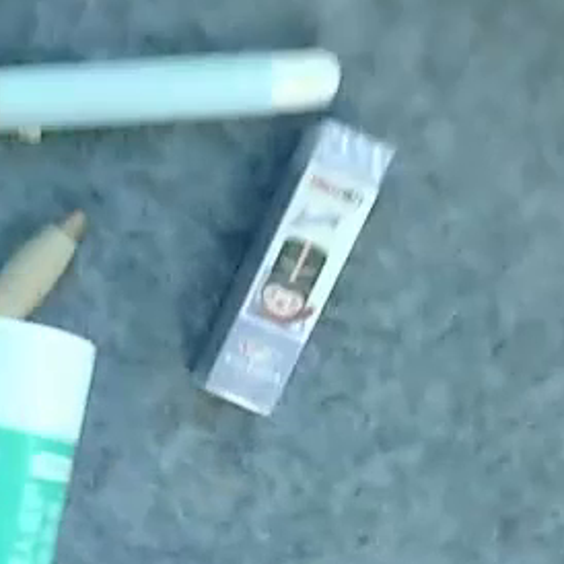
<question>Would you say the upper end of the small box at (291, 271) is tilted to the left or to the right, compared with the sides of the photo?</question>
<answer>right</answer>
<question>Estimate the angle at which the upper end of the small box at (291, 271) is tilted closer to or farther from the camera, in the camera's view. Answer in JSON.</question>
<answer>{"direction": "farther", "degrees": 7}</answer>
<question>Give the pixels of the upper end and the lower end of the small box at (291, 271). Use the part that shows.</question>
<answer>(357, 129) and (230, 401)</answer>
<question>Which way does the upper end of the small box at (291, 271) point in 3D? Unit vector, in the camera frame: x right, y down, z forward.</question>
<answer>(0.39, -0.91, 0.11)</answer>
